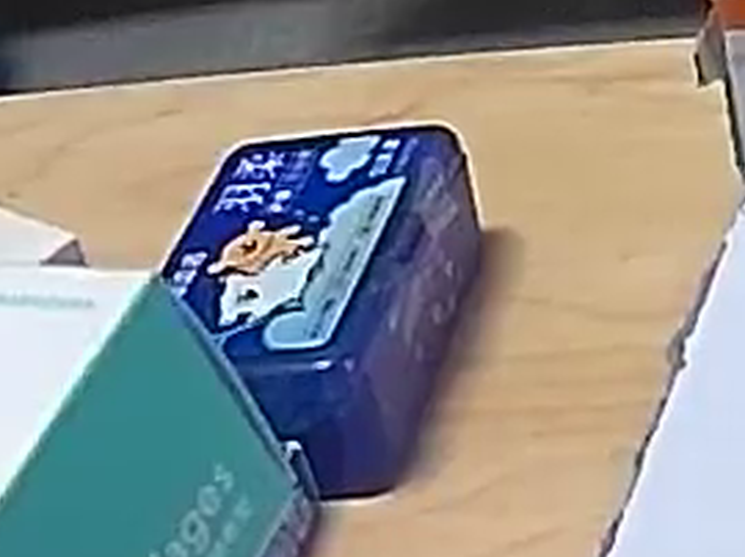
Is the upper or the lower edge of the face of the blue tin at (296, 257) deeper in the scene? Upper.
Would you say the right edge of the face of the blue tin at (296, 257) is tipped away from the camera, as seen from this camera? No.
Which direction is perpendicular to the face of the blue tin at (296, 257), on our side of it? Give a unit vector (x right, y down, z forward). x=-0.28, y=-0.81, z=-0.52
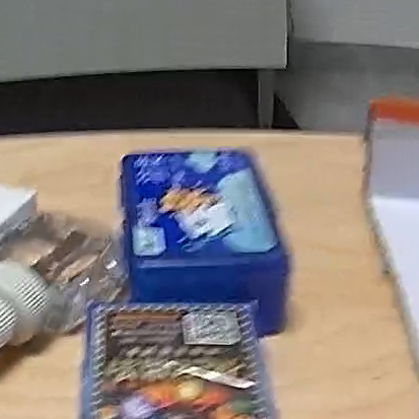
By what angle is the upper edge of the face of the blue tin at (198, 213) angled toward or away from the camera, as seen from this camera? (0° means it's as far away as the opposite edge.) Away by 59°.
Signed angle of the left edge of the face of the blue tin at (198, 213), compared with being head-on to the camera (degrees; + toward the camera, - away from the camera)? 0
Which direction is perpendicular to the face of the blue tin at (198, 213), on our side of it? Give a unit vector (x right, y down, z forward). x=0.01, y=-0.86, z=-0.51
